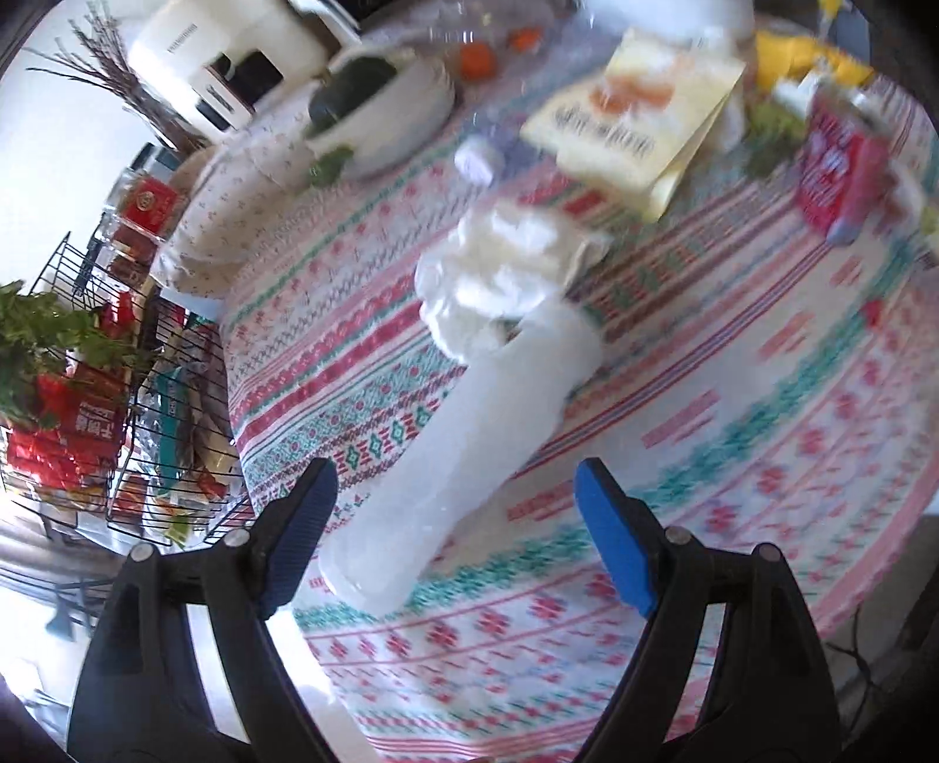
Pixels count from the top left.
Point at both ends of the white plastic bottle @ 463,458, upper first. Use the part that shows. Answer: 581,311 and 338,596
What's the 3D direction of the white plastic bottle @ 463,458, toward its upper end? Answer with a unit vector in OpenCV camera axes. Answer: x=0.64, y=-0.76, z=0.15
